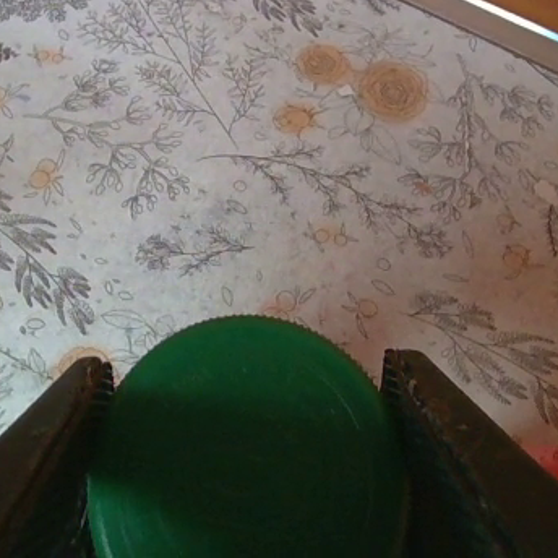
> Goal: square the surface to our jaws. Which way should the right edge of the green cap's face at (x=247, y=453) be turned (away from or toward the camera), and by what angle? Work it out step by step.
Normal (right, down, forward): [-0.04, -0.19, -0.98]
Line between the fingertips: [1.00, -0.02, 0.06]
Result: Turn it 5 degrees away from the camera
